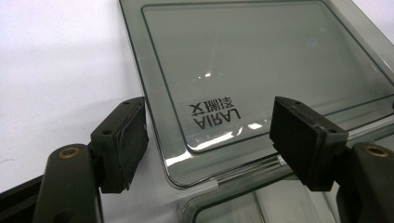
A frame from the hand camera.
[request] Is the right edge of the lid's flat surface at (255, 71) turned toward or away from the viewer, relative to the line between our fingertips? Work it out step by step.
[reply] Normal (right, down, forward): [0.23, -0.42, -0.88]
Line between the fingertips: [1.00, 0.00, 0.00]
Result: away
